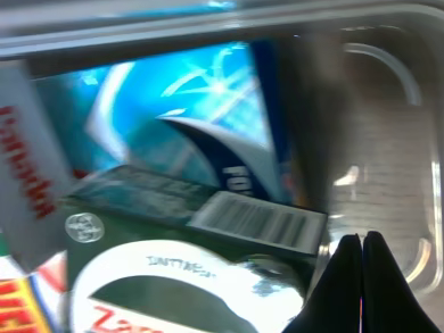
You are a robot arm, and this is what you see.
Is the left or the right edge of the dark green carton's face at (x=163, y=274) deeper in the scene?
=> left
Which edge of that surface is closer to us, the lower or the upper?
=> upper
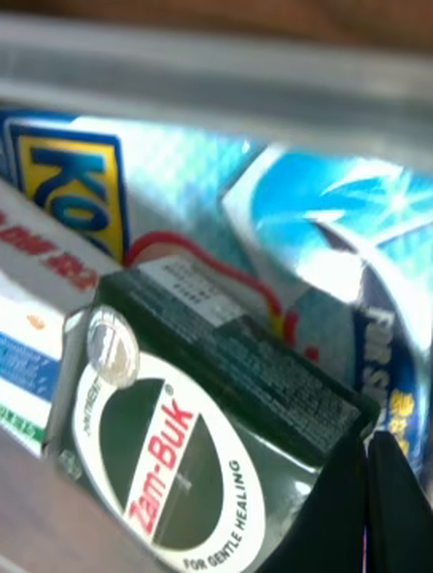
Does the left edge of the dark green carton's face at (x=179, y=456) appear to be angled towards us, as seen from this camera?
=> nope
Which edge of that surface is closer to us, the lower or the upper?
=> upper
